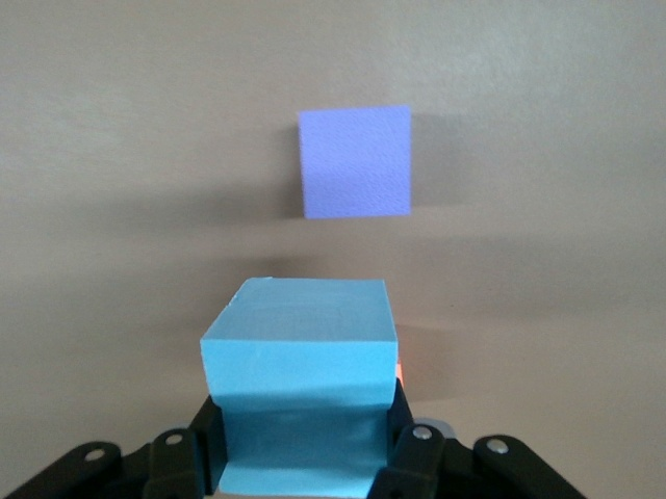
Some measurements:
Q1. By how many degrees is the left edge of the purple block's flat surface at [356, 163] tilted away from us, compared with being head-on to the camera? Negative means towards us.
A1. 0

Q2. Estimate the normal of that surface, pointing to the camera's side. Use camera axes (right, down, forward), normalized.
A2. x=-0.06, y=0.31, z=-0.95

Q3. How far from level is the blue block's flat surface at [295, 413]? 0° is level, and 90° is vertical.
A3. 1 degree

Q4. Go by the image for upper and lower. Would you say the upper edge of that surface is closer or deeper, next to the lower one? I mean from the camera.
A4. Closer

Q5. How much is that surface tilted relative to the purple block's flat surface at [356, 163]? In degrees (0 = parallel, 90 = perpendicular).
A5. 2 degrees

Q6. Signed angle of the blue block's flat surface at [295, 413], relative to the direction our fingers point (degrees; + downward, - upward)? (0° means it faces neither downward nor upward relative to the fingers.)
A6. 10

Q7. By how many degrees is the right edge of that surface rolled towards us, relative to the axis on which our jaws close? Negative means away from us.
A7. 3

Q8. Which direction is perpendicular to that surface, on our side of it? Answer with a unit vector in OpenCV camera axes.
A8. x=-0.04, y=0.28, z=-0.96

